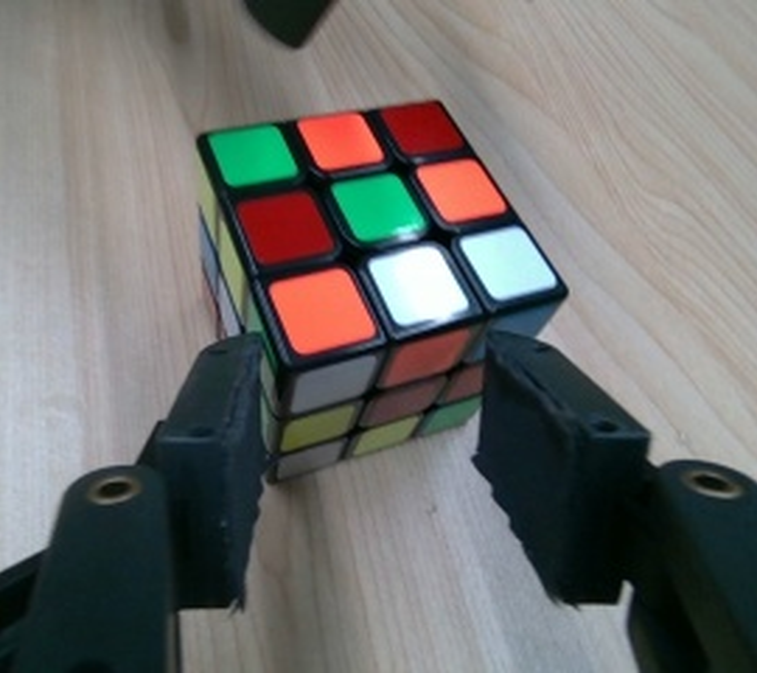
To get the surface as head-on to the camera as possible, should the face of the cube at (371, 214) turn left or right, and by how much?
Turn it 16° left.
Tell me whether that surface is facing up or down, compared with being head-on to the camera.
Up.
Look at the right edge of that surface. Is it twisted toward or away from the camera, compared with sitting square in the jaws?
Away.
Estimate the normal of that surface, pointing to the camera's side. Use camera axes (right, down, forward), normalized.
(0.23, -0.46, -0.86)
